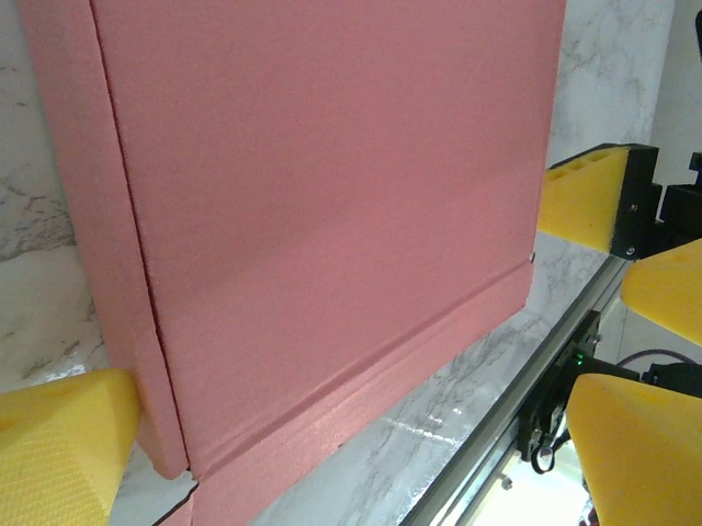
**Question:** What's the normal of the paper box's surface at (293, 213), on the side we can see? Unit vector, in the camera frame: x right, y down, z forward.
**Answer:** [0.69, 0.24, -0.68]

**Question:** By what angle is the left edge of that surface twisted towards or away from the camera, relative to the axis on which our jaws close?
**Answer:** 45 deg towards

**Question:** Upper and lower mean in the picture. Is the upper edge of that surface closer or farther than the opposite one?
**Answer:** Closer

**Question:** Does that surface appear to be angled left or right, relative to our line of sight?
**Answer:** Right

